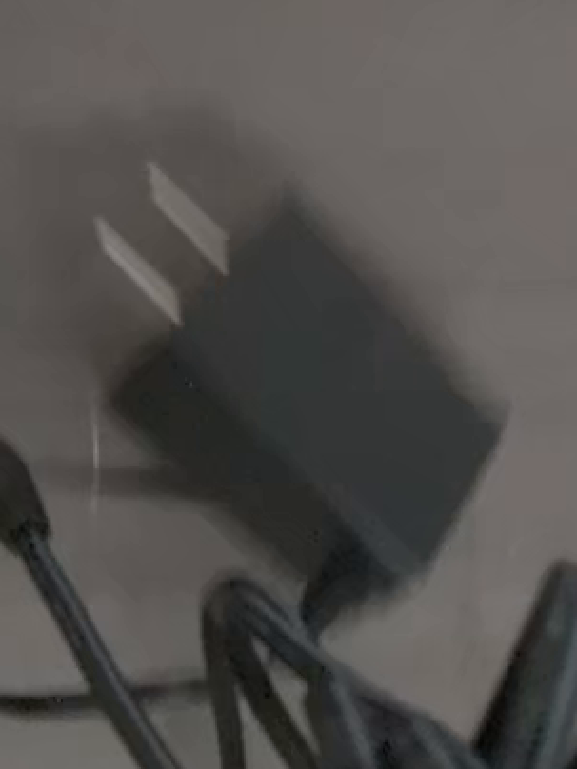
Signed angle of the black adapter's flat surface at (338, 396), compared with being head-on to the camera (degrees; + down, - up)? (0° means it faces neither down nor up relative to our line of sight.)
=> -12
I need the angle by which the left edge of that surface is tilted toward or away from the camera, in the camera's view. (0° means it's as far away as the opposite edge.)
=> 22° toward
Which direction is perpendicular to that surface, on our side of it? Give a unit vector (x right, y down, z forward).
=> x=0.33, y=-0.20, z=-0.92
